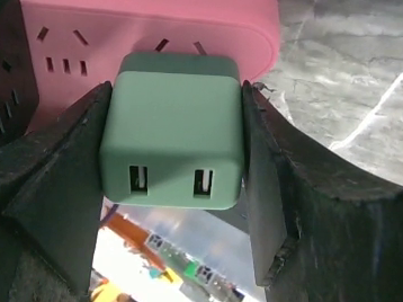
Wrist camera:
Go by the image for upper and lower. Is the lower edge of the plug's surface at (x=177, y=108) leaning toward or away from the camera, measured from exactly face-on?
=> toward the camera
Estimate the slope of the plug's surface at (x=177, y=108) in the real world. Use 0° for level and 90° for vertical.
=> 78 degrees
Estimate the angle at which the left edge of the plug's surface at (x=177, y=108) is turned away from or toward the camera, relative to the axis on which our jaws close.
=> 2 degrees toward the camera
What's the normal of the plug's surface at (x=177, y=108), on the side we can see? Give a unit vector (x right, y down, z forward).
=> [0.04, -0.57, -0.82]
